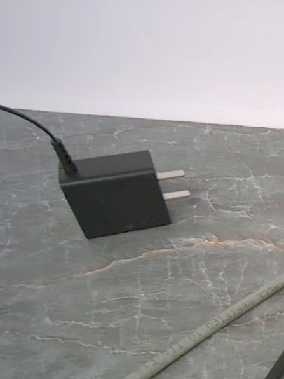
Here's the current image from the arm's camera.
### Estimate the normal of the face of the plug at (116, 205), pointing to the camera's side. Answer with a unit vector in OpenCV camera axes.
(0.05, 0.48, -0.87)

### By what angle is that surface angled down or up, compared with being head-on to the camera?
Down by 31°.

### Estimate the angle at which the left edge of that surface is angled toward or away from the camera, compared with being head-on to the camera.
Toward by 1°.

